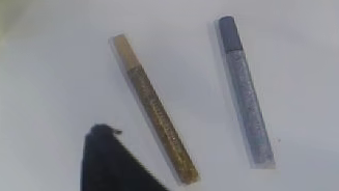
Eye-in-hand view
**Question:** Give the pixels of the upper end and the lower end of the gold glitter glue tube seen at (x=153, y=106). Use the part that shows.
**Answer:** (x=117, y=36) and (x=192, y=182)

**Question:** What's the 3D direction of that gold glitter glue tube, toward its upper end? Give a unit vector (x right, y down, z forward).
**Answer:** x=-0.43, y=-0.88, z=0.21

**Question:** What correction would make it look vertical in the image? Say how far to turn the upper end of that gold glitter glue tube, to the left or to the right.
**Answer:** Turn it right by 27 degrees

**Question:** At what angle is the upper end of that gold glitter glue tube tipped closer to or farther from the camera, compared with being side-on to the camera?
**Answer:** Farther by 12 degrees

